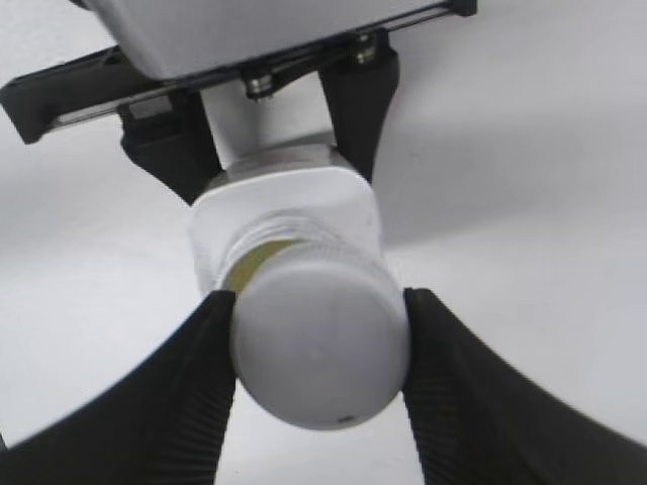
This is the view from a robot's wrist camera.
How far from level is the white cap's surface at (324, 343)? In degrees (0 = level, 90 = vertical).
5°
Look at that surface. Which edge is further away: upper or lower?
lower
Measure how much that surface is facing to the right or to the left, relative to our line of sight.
left by 4°
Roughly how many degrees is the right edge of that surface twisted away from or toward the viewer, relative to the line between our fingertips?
toward by 5°
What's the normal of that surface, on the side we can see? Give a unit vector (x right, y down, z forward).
[-0.06, 0.17, -0.98]
